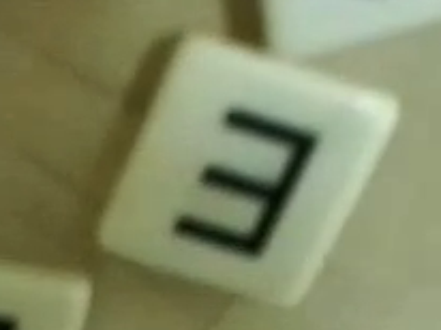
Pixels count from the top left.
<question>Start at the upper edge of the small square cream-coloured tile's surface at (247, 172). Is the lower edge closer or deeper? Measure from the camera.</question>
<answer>deeper</answer>
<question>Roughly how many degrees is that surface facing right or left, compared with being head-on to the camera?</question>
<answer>right by 9 deg</answer>
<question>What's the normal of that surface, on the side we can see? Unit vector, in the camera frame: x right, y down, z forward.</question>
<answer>x=0.13, y=0.30, z=-0.94</answer>
